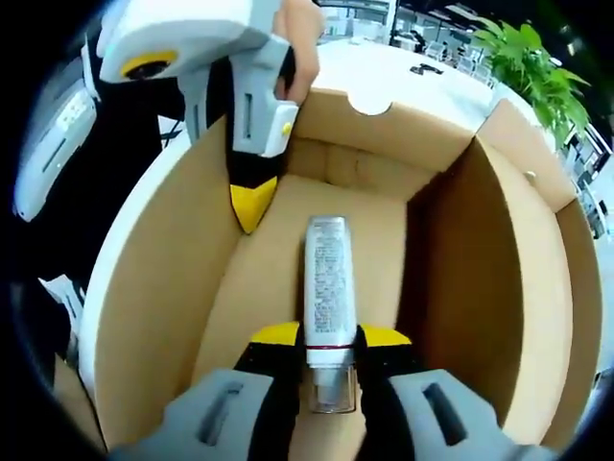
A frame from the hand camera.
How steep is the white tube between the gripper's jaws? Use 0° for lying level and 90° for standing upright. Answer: 3 degrees
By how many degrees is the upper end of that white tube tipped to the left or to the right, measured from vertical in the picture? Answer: left by 3 degrees
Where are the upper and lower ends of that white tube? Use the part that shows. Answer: (324, 216) and (333, 412)
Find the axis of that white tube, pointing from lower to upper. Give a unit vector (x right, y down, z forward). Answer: [-0.01, -0.90, 0.44]
